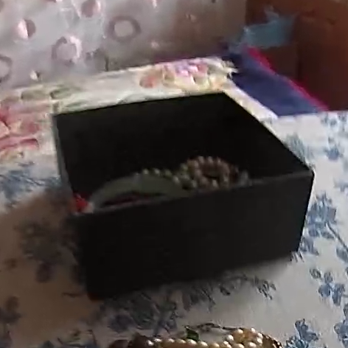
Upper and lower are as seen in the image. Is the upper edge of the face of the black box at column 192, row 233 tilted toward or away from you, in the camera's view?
Toward

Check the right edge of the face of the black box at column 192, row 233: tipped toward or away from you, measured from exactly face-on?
Away

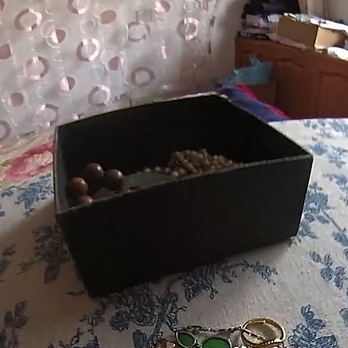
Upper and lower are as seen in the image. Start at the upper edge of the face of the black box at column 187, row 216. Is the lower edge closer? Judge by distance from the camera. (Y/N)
N

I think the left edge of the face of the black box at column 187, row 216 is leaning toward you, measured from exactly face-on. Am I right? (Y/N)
Y

